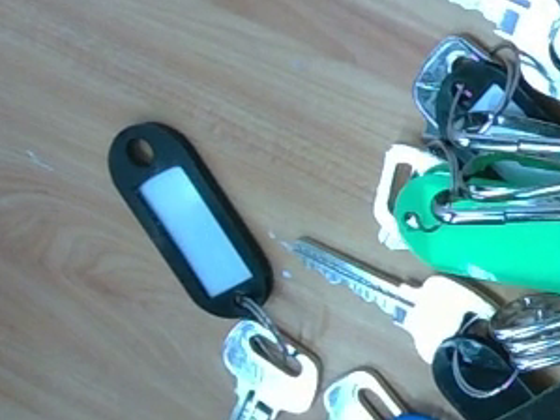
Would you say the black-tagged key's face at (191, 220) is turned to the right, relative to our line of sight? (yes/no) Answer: No
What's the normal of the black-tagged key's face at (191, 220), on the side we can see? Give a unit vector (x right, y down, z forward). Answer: [-0.63, 0.29, -0.72]
